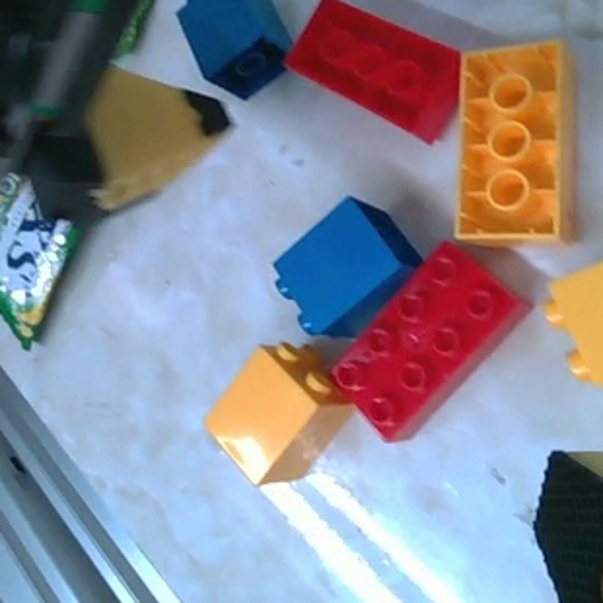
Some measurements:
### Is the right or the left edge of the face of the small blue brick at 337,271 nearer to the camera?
right

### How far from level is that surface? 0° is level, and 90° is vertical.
0 degrees

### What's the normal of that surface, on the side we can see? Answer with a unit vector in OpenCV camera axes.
(-0.48, -0.08, -0.87)

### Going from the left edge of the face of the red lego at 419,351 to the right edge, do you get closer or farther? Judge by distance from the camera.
closer

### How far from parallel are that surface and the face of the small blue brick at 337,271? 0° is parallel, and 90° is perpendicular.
3 degrees

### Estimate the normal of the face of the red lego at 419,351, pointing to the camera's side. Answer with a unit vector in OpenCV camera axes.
(-0.44, -0.06, -0.89)

